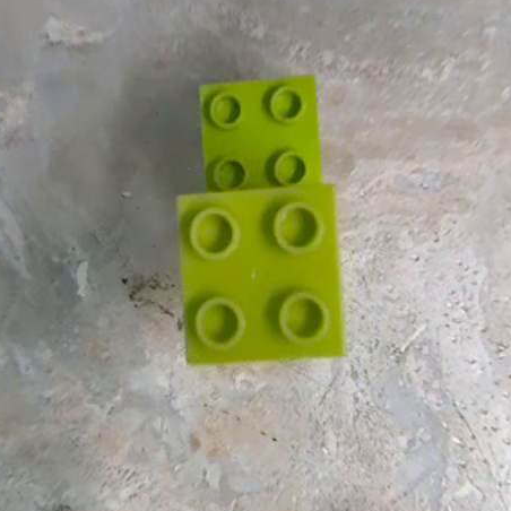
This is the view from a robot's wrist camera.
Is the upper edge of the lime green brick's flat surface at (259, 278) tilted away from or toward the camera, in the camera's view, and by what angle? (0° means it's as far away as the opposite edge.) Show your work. Normal (right, down, forward): [-0.07, 0.07, -1.00]
Result: toward the camera by 5 degrees
